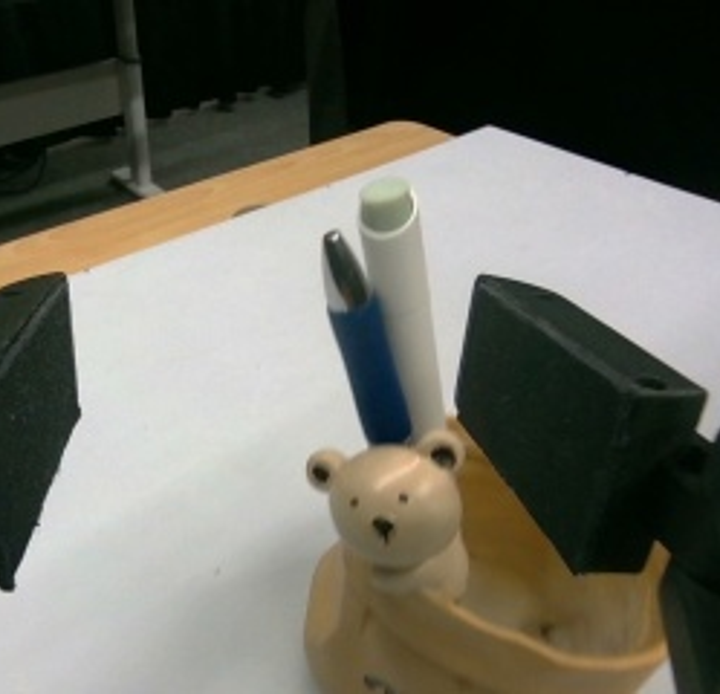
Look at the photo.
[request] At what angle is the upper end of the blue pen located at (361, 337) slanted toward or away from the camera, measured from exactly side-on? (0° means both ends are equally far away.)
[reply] 33° toward the camera
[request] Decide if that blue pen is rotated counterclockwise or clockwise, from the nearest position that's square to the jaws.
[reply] counterclockwise
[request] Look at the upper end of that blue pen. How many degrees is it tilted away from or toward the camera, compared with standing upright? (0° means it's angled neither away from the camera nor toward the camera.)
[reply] 4° away from the camera
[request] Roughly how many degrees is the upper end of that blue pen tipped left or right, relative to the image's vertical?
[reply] 17° left
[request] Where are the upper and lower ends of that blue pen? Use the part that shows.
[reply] (328, 232) and (394, 443)
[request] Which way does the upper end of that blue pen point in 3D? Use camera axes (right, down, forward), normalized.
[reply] [-0.25, -0.81, -0.53]
